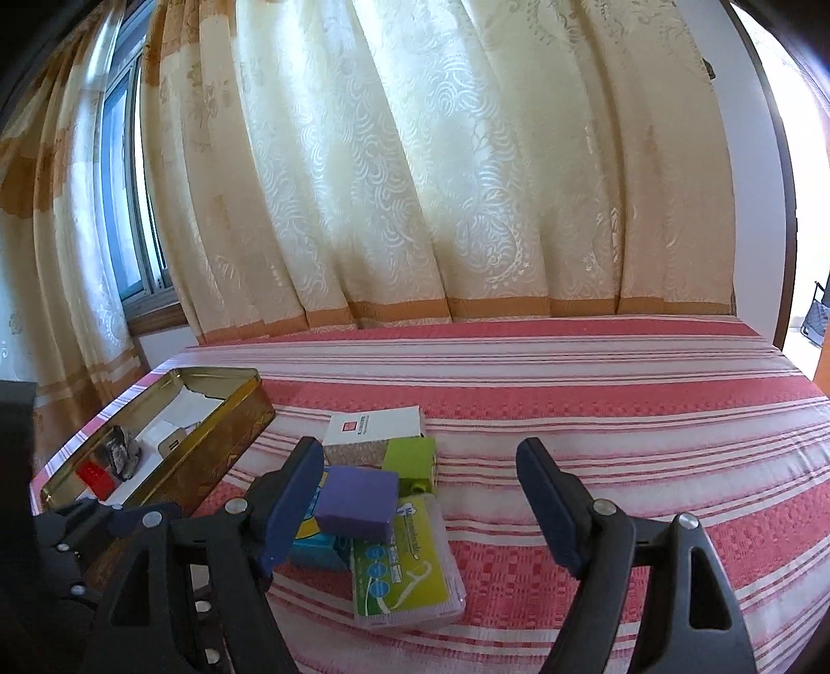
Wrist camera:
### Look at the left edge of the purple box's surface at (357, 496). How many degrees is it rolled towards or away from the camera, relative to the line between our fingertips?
0 deg

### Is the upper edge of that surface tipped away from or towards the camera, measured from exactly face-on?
away

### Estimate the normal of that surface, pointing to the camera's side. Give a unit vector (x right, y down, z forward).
[0.00, -0.91, -0.41]

